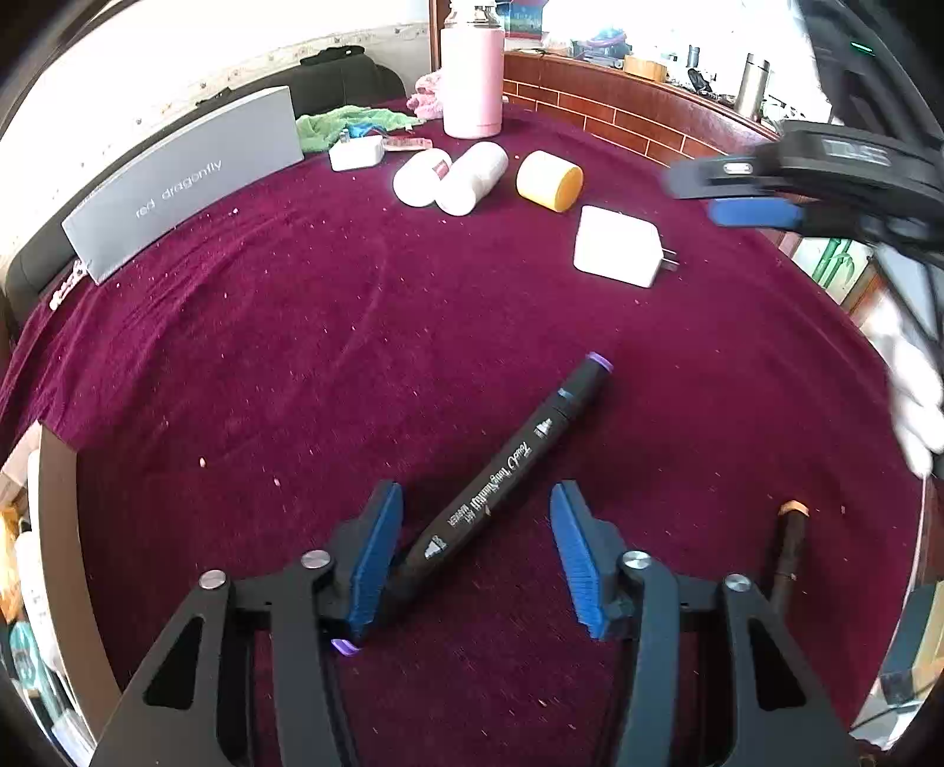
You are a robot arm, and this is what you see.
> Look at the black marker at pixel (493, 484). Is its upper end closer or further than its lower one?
further
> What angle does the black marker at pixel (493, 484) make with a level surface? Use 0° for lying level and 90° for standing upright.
1 degree
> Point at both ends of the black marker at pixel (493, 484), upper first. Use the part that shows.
(603, 357) and (377, 604)
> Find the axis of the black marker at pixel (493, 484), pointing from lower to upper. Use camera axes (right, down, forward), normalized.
[0.67, -0.62, 0.41]
